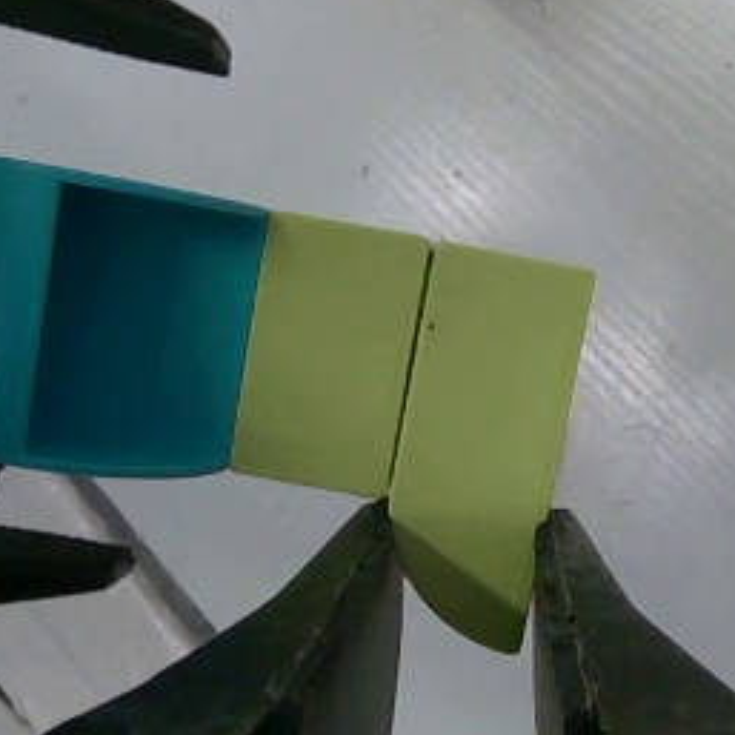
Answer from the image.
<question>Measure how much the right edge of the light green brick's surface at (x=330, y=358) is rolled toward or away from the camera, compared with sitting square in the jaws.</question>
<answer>away from the camera by 1 degree</answer>
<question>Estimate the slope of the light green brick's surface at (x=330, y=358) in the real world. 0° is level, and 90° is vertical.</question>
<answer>28 degrees</answer>
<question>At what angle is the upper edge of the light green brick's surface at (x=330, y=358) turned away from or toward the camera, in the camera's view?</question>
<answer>toward the camera by 2 degrees</answer>
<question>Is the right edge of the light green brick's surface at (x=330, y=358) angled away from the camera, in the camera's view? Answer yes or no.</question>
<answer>no</answer>
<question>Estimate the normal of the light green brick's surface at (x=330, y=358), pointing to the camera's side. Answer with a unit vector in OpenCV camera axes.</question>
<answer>x=-0.11, y=0.04, z=-0.99</answer>
